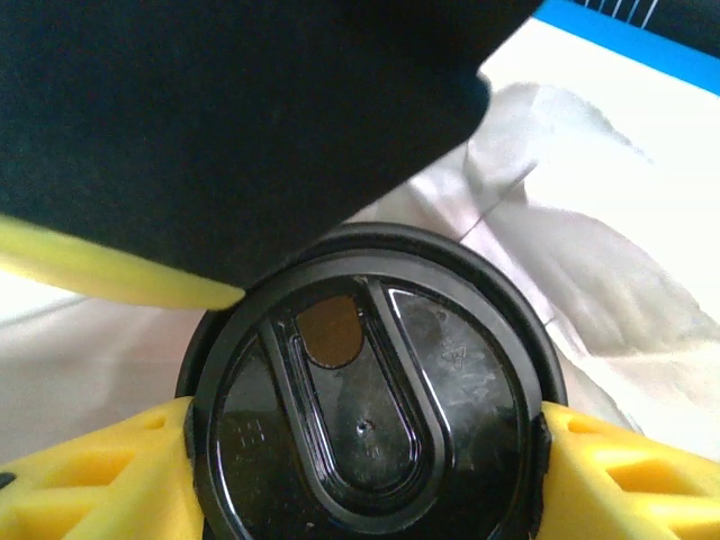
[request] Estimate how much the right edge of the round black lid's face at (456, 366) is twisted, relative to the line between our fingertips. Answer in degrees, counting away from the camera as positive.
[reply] 1
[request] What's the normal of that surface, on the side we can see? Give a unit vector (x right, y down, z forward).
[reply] x=0.00, y=-0.13, z=-0.99
